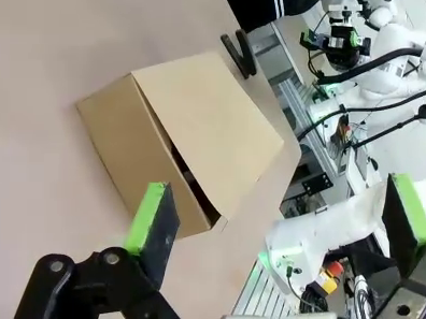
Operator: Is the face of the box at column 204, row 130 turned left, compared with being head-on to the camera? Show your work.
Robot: Normal (right, down, forward): [0.80, -0.37, -0.48]
Result: No
